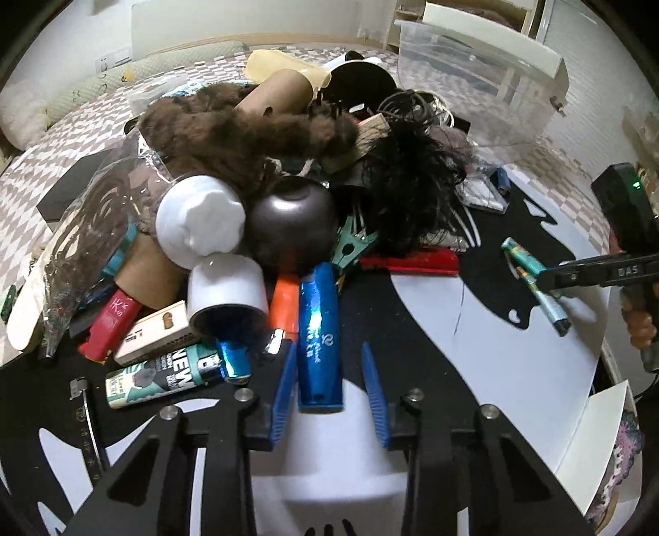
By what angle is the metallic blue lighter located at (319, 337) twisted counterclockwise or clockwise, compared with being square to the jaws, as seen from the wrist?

1 degree counterclockwise

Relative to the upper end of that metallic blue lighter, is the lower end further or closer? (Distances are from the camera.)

closer

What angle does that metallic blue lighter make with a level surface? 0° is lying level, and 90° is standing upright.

6 degrees

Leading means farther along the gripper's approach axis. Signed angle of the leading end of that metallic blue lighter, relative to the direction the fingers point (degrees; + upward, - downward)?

46

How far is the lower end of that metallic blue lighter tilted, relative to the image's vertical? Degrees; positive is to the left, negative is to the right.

0

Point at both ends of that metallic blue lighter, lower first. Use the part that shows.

(319, 412) and (319, 262)

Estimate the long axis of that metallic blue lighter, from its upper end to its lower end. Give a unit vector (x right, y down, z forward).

x=0.02, y=0.85, z=-0.53

